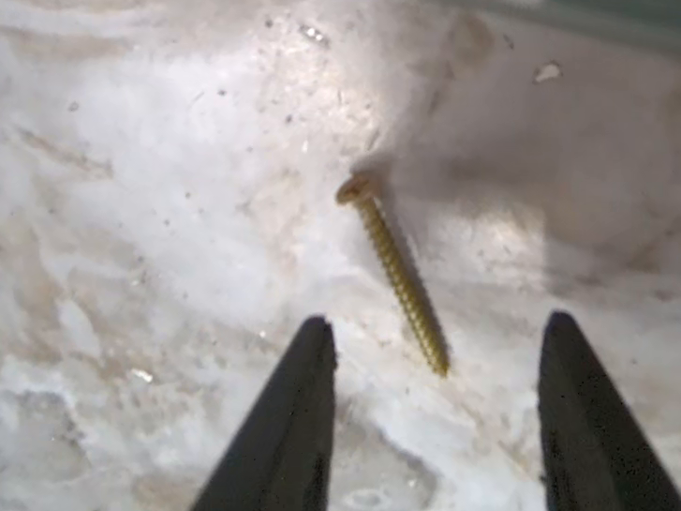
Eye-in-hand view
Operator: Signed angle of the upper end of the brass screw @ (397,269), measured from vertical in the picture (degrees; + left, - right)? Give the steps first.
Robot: Ends: upper (351,175); lower (448,373)
Result: 26
